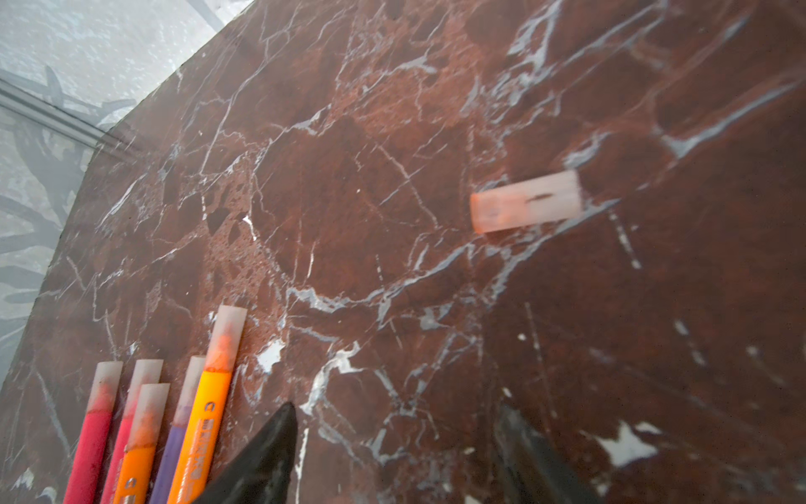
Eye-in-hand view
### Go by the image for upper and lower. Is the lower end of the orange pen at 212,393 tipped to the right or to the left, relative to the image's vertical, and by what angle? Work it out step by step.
Ends: lower 183,503; upper 234,306
Result: 15 degrees to the left

